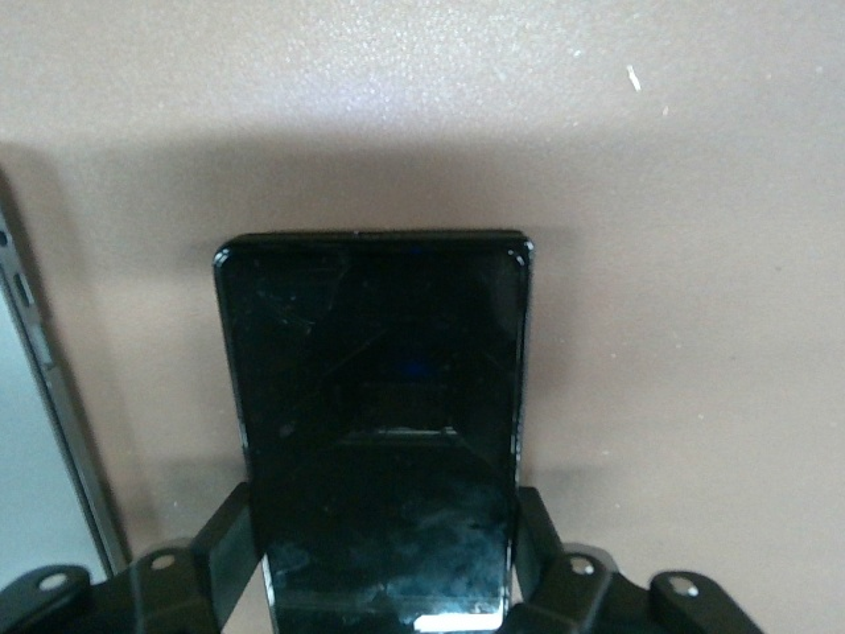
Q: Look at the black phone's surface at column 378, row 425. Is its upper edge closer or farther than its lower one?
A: closer
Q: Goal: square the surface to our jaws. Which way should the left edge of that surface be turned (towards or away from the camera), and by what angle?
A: turn it 1 degree towards the camera
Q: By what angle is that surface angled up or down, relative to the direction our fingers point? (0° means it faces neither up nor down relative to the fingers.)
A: 12 degrees down
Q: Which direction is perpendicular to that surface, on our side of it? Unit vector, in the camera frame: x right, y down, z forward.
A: (-0.01, 0.31, -0.95)
